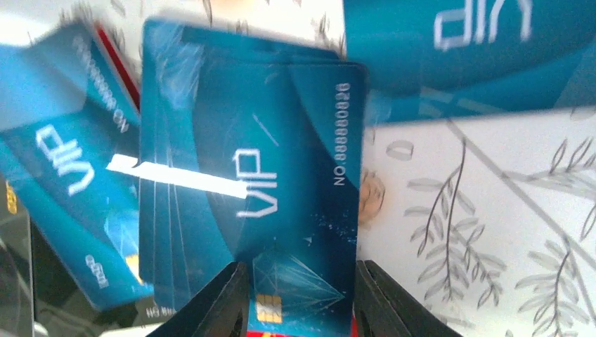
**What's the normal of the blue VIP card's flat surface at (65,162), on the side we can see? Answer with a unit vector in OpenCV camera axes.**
(-0.17, 0.25, -0.95)

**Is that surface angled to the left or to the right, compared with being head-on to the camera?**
left

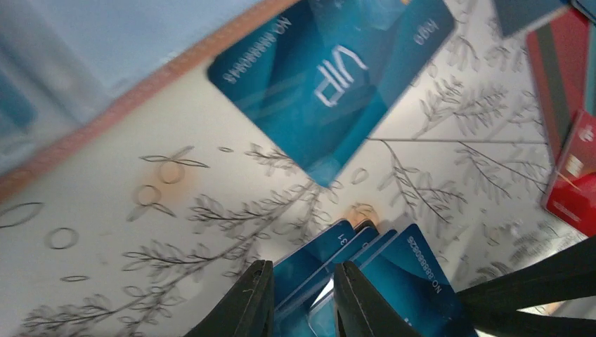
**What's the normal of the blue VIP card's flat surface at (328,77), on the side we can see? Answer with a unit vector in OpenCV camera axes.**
(0.36, 0.10, -0.93)

